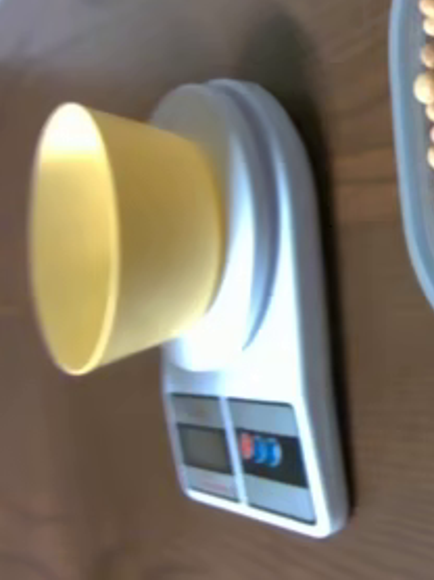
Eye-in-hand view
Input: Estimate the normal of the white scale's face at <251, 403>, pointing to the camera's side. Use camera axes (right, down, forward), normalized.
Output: (-0.90, 0.18, -0.40)
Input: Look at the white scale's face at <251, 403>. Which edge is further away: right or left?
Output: left
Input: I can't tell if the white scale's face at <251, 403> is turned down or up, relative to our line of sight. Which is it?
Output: down
